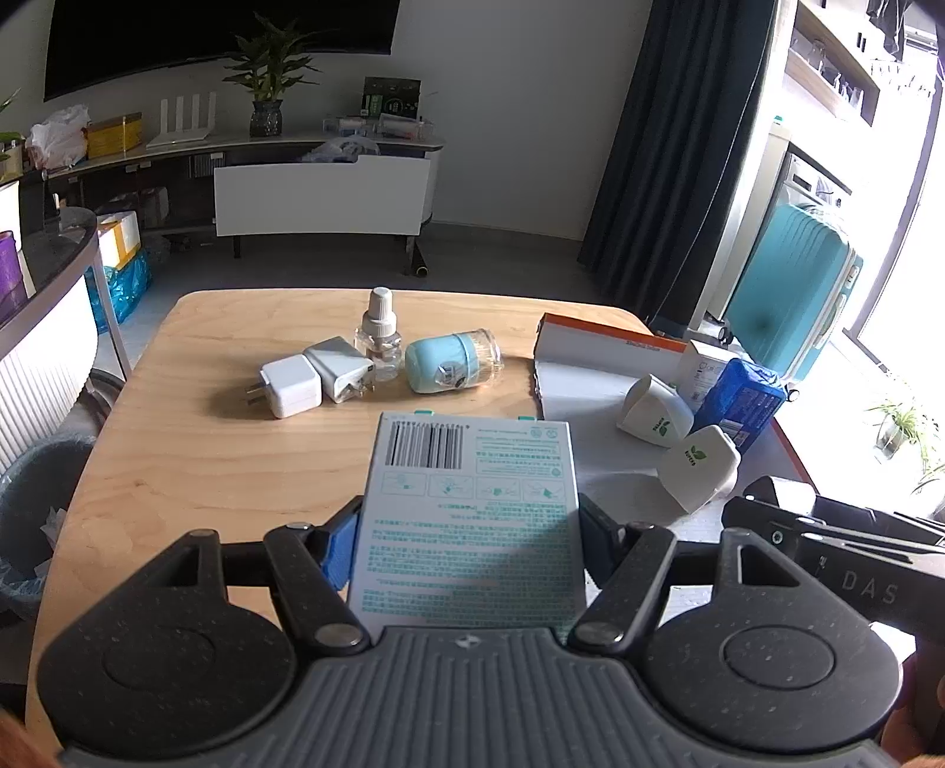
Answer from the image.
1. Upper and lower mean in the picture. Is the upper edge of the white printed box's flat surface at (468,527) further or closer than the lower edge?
further
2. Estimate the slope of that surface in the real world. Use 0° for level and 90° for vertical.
11 degrees
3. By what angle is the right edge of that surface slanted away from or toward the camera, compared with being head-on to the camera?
3 degrees away
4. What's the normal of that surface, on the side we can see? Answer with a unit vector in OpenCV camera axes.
(0.05, -0.69, -0.72)
